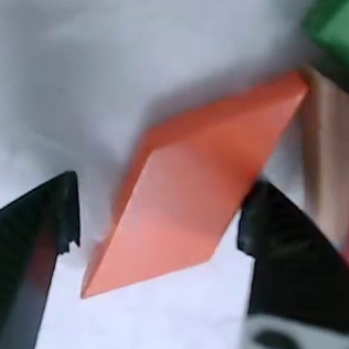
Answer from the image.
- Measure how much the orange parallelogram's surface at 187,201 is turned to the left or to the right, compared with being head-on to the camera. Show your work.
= Normal (right, down, forward): x=0.14, y=0.57, z=-0.81
Result: right by 11°
